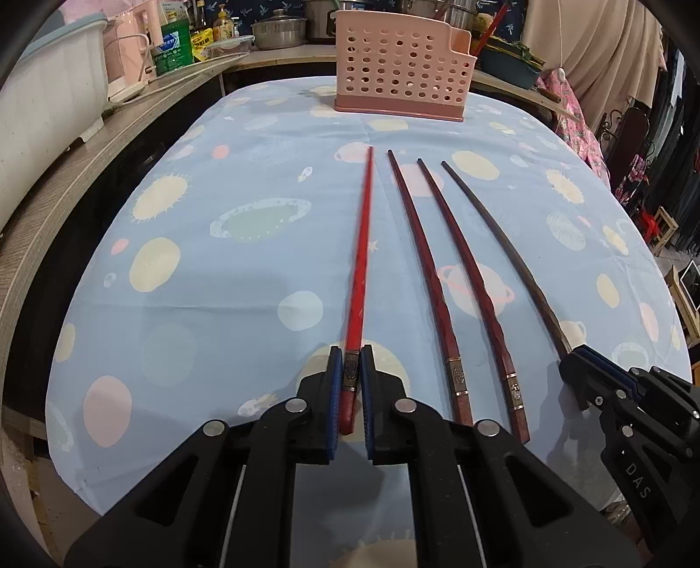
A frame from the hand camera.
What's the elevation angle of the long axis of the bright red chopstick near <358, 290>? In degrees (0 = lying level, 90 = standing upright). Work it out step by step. Ends: lower <344, 434>; upper <370, 146>
Axis, upper to lower (right, down, forward): x=-0.09, y=0.83, z=-0.55
Up: x=0.03, y=-0.54, z=-0.84
Result: 0 degrees.
